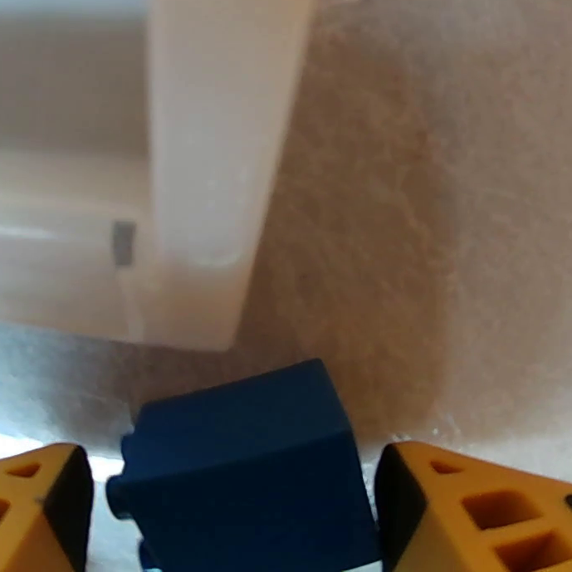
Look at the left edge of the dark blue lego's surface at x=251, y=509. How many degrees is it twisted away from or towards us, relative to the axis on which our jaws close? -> 1 degree away from us
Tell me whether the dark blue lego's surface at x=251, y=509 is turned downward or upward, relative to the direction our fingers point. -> Upward
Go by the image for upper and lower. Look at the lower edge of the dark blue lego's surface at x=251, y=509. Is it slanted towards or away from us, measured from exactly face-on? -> Away from us
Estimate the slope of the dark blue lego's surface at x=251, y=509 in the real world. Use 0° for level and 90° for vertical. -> 3 degrees
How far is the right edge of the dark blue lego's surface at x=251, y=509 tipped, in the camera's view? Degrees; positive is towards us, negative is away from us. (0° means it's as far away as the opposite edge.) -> -3
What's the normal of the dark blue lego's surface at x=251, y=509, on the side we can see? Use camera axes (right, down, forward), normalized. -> [0.10, 0.17, -0.98]
